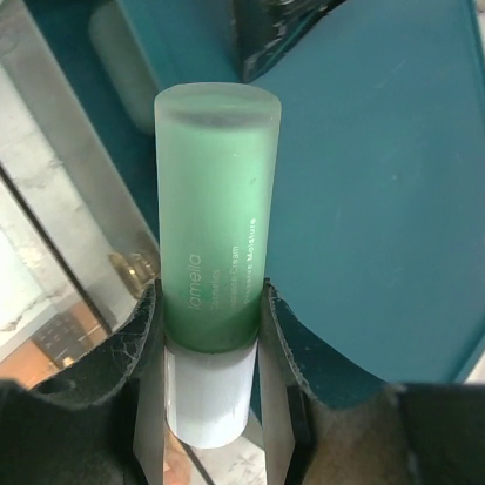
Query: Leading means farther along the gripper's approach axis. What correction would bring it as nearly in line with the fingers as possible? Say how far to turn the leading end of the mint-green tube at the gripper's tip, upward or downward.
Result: Turn it down by 69°
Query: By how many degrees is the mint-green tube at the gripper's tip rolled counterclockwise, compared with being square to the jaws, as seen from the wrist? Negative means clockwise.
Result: -4
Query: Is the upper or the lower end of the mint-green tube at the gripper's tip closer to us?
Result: Upper
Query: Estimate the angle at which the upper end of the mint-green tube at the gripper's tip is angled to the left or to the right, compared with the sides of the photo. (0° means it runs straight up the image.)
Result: Right by 3°
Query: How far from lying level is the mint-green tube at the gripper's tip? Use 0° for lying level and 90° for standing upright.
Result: 21°
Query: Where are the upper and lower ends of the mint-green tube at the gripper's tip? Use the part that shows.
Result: (221, 83) and (206, 352)
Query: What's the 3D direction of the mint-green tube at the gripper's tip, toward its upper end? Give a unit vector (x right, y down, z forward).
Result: [0.08, -0.87, -0.49]
